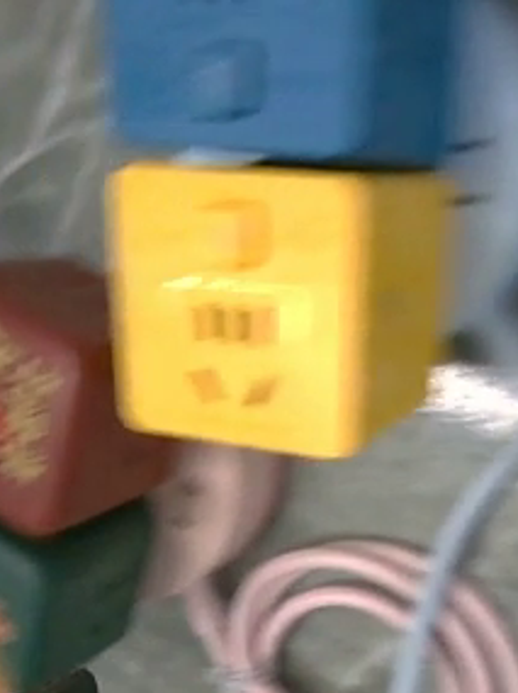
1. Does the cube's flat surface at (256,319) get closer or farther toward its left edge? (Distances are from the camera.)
Farther.
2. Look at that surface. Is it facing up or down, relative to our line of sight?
Down.
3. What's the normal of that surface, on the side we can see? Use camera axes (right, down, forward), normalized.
x=-0.49, y=0.16, z=-0.86
